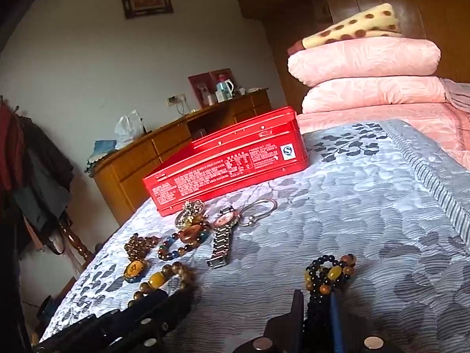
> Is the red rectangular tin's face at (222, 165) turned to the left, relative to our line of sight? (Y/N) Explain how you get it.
Normal (right, down, forward): x=-0.18, y=0.34, z=-0.92
Result: Y
